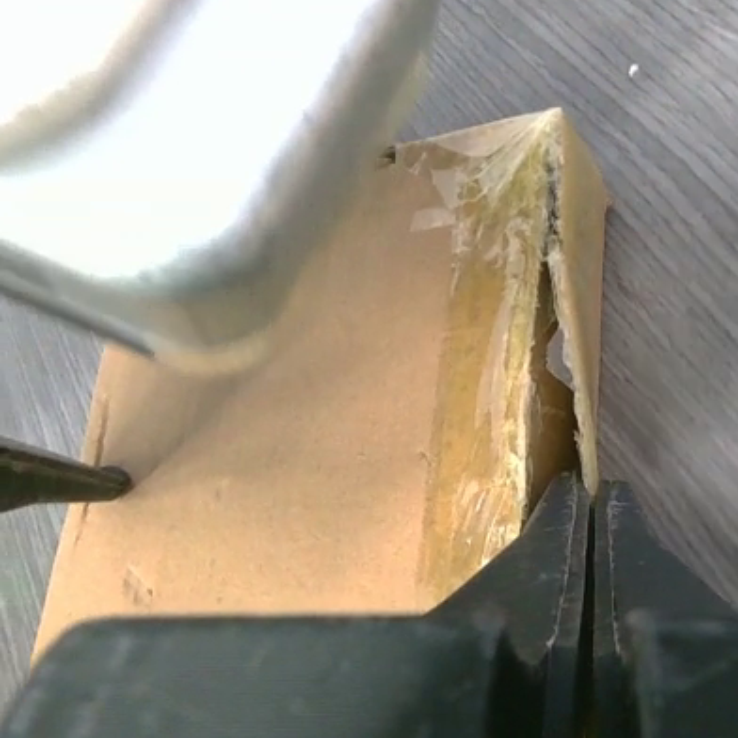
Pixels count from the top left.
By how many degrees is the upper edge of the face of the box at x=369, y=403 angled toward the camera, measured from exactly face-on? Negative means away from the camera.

-16

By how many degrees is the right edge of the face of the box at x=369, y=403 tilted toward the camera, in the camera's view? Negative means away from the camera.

39

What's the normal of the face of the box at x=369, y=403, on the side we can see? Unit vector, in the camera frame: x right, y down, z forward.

[-0.61, -0.25, -0.75]

